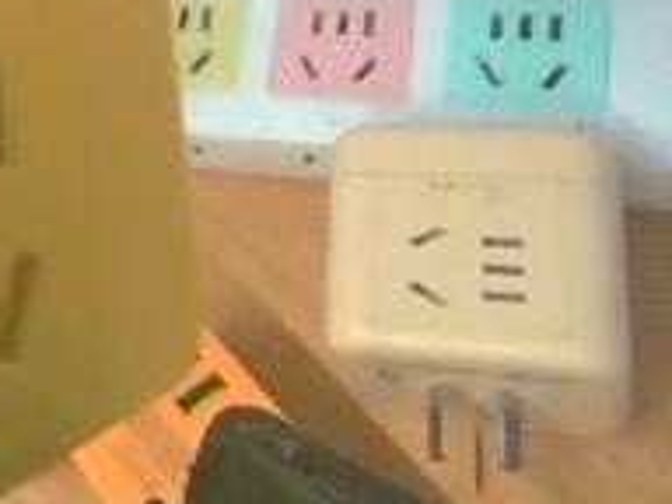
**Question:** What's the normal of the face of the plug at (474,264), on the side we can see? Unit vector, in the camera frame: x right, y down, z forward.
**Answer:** [-0.12, -0.35, -0.93]

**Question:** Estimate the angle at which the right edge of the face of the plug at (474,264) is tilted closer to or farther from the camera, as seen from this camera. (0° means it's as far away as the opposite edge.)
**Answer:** 3° closer to the camera

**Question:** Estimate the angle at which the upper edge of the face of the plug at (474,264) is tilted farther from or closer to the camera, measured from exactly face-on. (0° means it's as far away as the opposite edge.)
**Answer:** 21° farther from the camera

